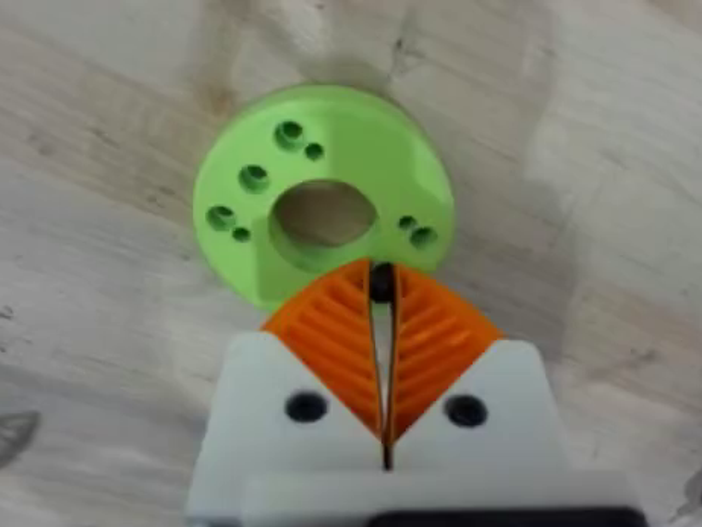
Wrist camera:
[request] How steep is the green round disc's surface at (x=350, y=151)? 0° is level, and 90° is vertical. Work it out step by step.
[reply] Normal (right, down, forward): (-0.01, 0.55, -0.83)
Up: (0.00, 0.55, -0.83)
Result: 1°.
